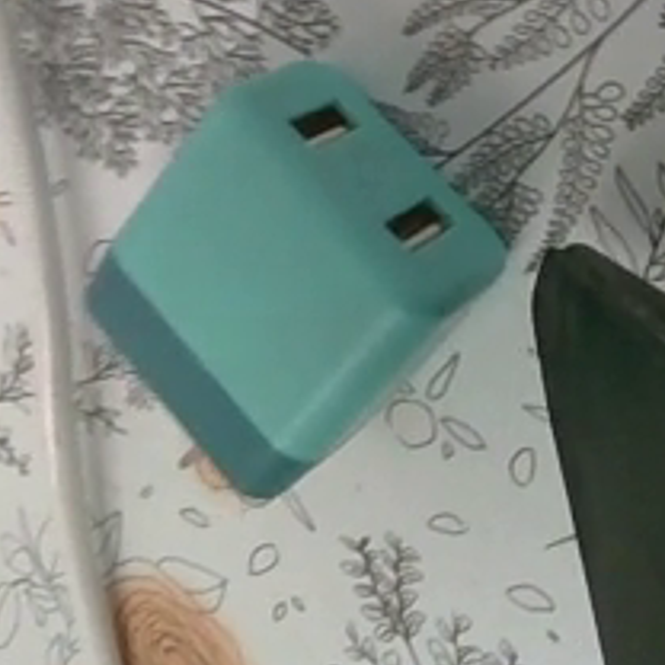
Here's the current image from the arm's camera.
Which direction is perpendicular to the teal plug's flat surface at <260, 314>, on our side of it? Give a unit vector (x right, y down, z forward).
(-0.56, 0.29, -0.78)
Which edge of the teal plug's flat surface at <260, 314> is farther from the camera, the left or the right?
Left.
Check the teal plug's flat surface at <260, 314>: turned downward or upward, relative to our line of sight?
Down.
